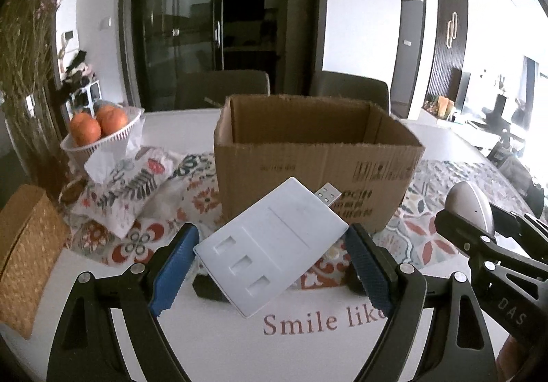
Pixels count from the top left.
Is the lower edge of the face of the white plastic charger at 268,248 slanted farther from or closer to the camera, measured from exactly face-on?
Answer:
Closer.
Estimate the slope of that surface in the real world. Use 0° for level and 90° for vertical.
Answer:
17°.
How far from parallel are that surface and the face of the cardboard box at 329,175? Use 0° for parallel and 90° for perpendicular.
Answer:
74°.
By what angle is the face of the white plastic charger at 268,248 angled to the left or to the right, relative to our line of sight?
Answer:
0°.
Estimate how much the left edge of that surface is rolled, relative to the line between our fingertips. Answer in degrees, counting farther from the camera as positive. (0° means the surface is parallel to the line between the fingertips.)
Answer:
0
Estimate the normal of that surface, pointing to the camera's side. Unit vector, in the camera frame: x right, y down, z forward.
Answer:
x=0.02, y=-0.51, z=-0.86
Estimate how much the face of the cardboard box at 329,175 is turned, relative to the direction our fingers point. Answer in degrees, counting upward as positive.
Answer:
-22
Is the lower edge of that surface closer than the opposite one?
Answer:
No.
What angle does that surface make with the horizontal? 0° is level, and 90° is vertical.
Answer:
89°.
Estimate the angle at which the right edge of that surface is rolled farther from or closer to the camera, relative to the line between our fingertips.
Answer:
Farther by 3°.
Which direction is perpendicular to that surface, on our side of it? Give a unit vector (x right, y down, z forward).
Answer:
x=0.07, y=0.68, z=-0.73
